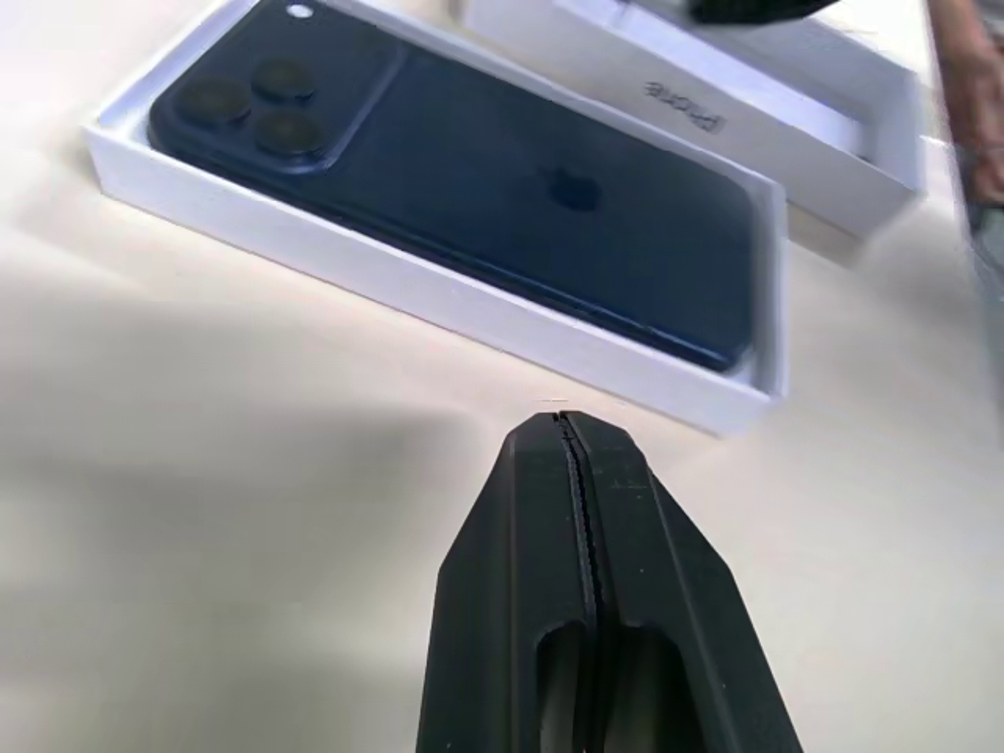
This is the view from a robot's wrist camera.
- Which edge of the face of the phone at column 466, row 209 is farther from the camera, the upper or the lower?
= the upper edge
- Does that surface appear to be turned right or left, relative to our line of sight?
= right
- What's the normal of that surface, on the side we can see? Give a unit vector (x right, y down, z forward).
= x=0.30, y=-0.49, z=-0.82
